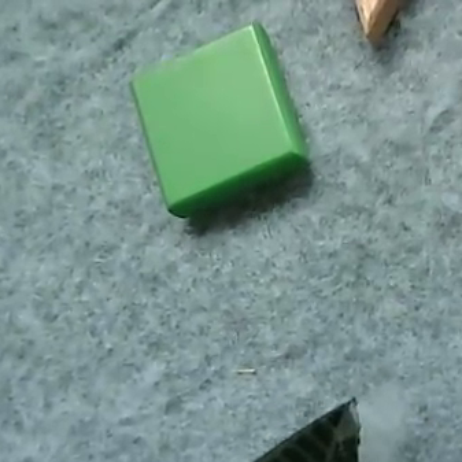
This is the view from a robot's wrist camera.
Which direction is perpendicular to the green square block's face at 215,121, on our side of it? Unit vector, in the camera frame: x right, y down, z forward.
[-0.41, -0.24, -0.88]
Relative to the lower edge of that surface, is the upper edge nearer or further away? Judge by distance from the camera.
further away
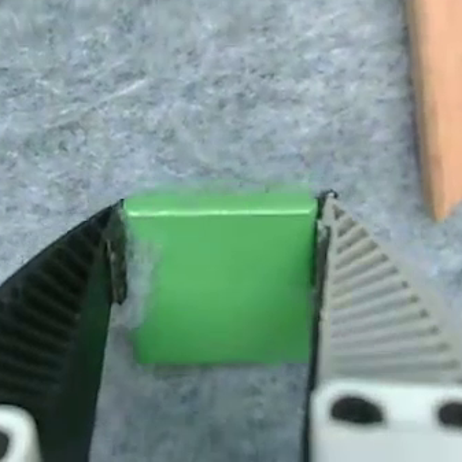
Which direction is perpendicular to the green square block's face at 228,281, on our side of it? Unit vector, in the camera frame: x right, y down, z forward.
[0.03, 0.53, -0.85]
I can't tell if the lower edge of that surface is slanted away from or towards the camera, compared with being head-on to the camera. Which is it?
away
